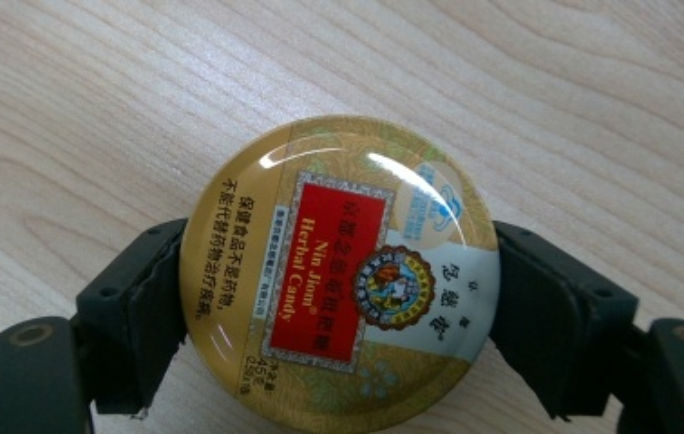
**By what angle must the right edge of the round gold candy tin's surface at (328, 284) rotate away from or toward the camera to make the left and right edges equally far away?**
Turn it 3° toward the camera

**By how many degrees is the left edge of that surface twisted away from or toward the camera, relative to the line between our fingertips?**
1° away

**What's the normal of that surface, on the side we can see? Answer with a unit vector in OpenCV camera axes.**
(0.09, 0.06, -0.99)

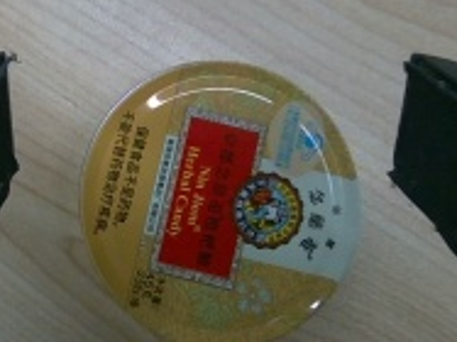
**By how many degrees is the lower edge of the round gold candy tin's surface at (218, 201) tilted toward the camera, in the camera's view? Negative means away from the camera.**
-8

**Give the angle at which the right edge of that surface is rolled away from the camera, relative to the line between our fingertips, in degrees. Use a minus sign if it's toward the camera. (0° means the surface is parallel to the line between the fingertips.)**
2

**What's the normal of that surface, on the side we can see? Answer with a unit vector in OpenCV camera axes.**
(0.17, 0.08, -0.98)

